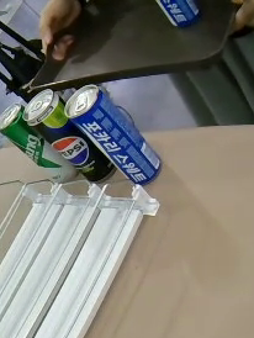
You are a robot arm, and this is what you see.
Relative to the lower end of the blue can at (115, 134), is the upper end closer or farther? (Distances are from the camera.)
closer
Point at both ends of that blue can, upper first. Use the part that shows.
(75, 92) and (153, 179)
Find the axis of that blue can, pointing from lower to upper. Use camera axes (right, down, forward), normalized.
x=-0.57, y=-0.64, z=-0.52
